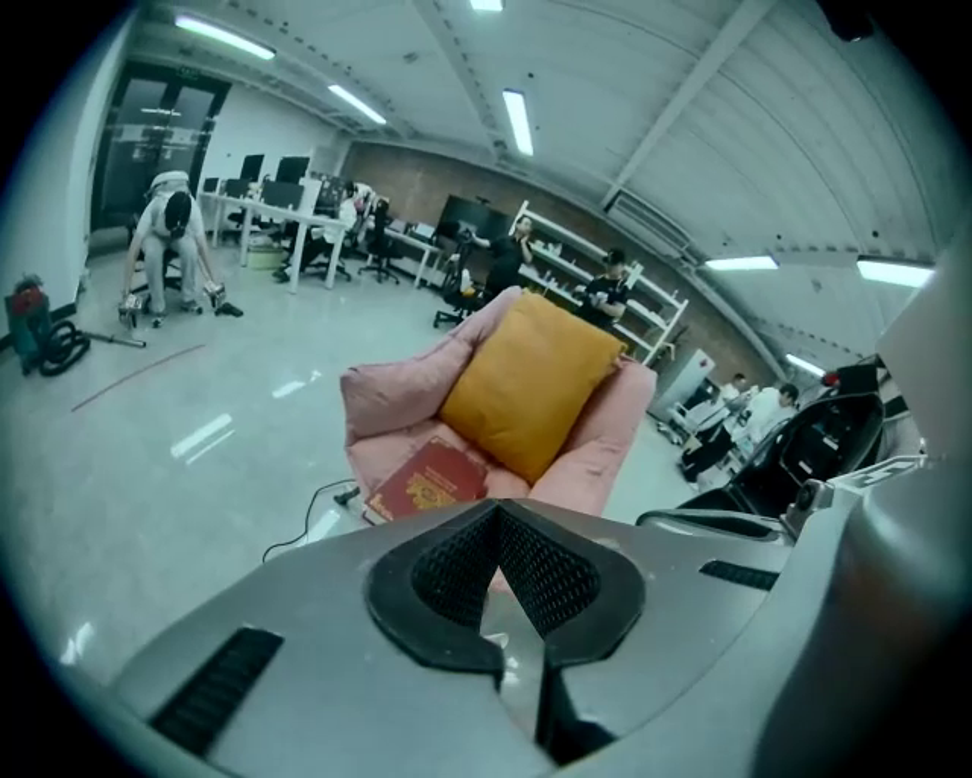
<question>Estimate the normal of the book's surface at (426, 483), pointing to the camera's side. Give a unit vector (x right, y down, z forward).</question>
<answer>x=0.46, y=-0.76, z=-0.47</answer>
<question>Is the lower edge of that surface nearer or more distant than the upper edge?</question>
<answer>nearer</answer>
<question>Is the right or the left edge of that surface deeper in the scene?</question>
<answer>right</answer>
